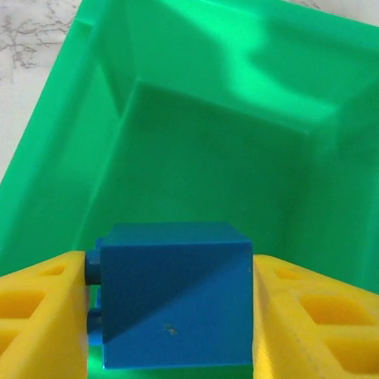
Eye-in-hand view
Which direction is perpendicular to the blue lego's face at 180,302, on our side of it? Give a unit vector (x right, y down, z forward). (0.07, 0.08, -0.99)
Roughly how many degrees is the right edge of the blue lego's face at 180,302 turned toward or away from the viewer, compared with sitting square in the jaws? Away by 1°
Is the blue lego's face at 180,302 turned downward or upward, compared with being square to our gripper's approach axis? Up
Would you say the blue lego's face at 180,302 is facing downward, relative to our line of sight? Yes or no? Yes
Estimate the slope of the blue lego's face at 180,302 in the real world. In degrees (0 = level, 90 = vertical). 14°
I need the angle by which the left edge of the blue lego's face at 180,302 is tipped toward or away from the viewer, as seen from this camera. Toward by 3°
